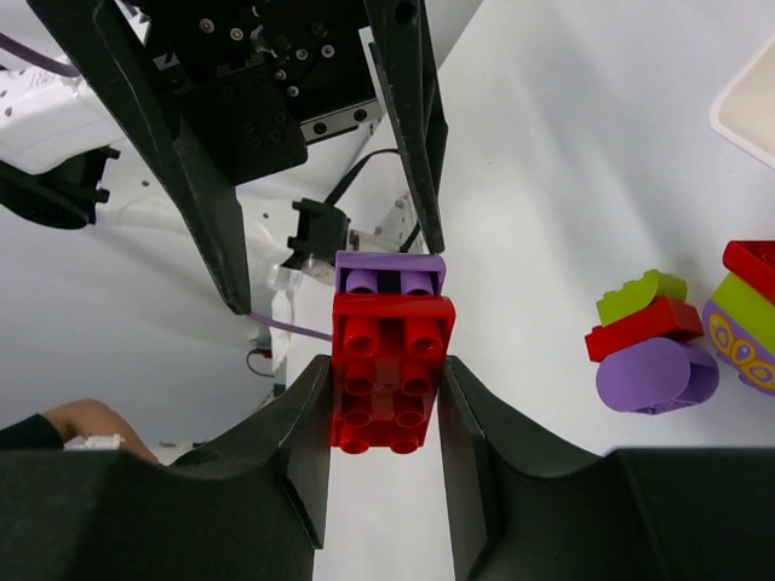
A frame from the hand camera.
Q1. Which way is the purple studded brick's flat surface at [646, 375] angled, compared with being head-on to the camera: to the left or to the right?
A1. to the left

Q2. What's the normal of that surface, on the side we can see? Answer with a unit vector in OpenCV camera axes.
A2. x=-0.87, y=-0.18, z=-0.46

